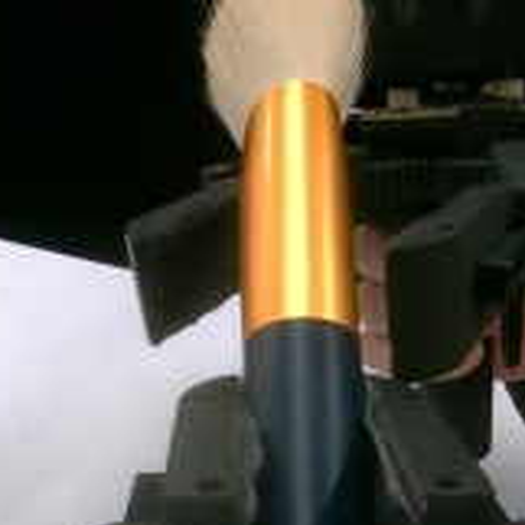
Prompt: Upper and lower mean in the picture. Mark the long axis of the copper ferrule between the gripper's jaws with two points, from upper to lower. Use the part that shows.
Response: (294, 82) and (300, 333)

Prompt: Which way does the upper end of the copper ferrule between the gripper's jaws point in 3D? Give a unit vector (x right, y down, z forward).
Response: x=0.00, y=-0.82, z=0.57

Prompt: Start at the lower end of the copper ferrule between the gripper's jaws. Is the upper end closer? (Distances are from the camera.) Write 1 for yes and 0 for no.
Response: 0

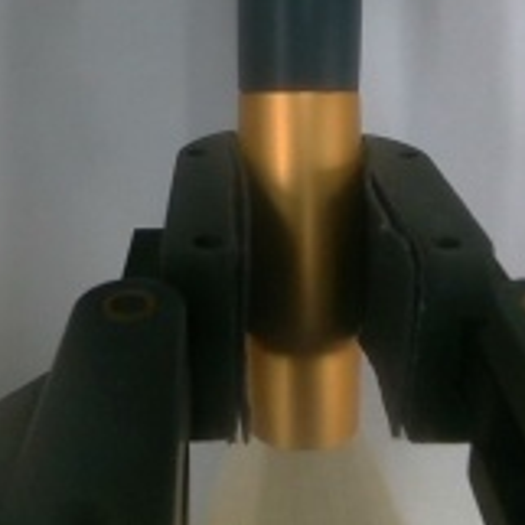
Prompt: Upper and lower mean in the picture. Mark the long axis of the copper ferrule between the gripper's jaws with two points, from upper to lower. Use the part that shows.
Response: (307, 92) and (302, 448)

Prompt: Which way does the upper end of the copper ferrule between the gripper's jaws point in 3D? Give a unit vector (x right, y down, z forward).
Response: x=0.01, y=-0.98, z=-0.20

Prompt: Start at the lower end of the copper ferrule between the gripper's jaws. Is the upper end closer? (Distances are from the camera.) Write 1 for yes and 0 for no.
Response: 1

